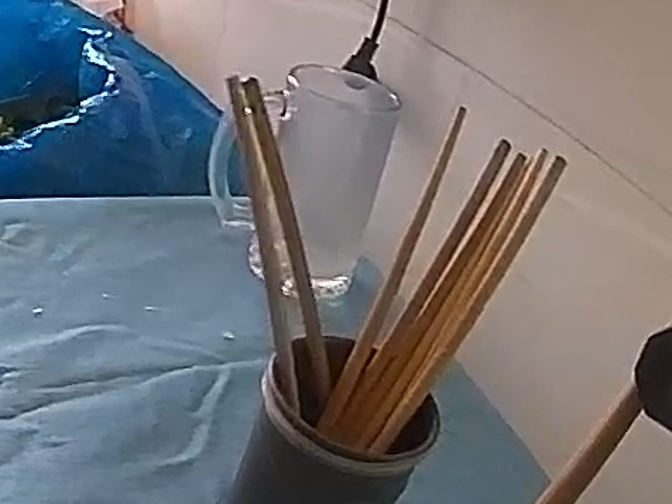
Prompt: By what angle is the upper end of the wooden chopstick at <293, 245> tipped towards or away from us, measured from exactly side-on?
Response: towards us by 14 degrees

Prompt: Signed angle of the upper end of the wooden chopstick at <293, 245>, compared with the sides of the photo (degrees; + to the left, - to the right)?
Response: 13

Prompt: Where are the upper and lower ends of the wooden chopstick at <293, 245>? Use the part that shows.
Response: <248, 76> and <329, 417>

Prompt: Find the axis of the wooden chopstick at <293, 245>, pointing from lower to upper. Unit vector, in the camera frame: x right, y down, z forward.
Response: (-0.21, -0.95, -0.25)

